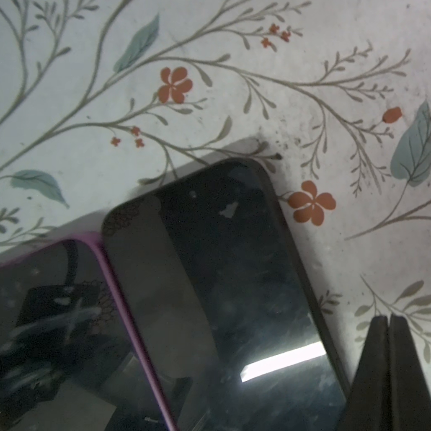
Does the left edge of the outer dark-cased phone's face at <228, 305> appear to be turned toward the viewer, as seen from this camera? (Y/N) N
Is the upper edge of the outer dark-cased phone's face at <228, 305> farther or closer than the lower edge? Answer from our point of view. closer
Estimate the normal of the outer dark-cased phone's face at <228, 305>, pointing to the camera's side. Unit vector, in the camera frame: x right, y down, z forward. [-0.54, 0.16, -0.82]
